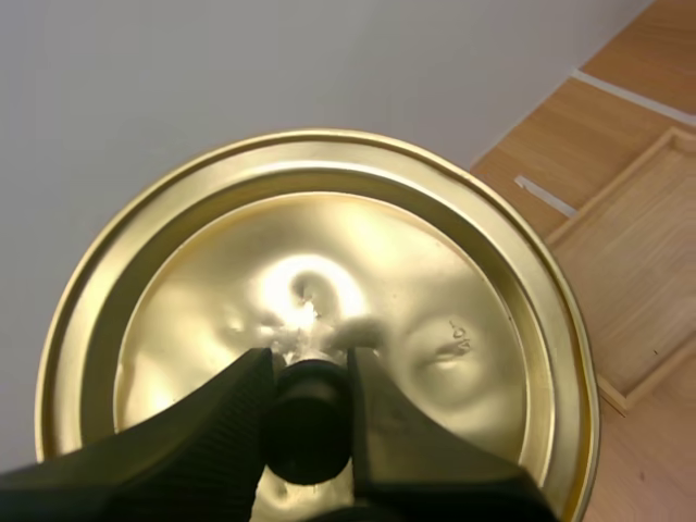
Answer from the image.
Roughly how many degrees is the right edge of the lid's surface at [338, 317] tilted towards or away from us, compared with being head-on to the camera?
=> 4° towards
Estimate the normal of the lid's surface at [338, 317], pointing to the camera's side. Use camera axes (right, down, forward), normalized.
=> x=-0.06, y=-0.06, z=-1.00
